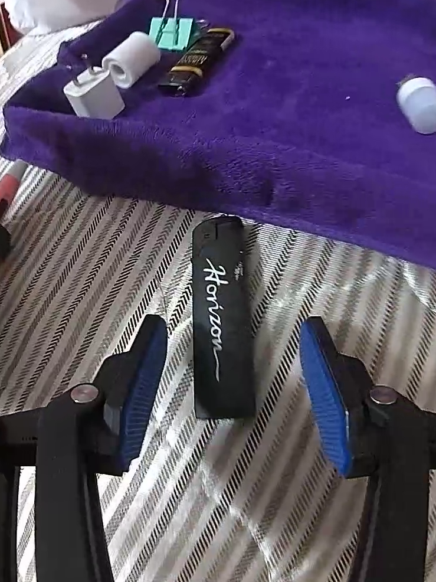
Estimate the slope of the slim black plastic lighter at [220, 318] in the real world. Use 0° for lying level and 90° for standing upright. 1 degree
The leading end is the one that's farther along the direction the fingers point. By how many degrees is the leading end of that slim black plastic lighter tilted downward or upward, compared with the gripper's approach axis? Up by 44 degrees
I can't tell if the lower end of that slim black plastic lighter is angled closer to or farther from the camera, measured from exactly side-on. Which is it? Closer
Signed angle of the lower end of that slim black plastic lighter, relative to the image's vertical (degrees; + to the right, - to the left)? 0
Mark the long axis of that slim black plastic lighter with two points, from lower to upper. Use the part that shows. [220, 421] and [221, 215]
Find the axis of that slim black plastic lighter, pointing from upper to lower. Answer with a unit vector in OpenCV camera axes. [-0.01, 0.93, -0.37]
